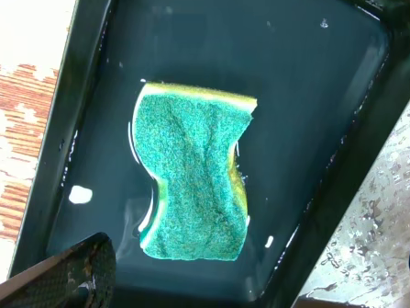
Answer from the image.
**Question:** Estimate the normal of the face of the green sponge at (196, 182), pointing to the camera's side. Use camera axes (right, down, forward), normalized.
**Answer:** (0.08, 0.38, -0.92)

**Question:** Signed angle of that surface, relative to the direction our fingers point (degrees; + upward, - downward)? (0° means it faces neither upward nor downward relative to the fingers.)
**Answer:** 6

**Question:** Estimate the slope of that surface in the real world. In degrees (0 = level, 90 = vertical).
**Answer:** 1 deg

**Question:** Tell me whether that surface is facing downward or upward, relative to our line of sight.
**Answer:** downward

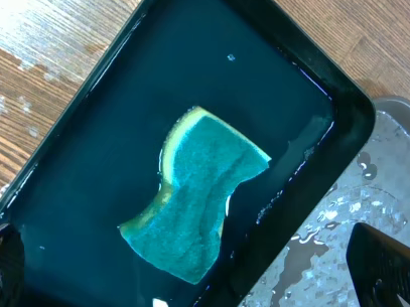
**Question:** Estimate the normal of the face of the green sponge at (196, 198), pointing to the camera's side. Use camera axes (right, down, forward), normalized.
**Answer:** (0.27, 0.30, -0.92)

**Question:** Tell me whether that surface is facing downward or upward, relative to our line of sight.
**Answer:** downward

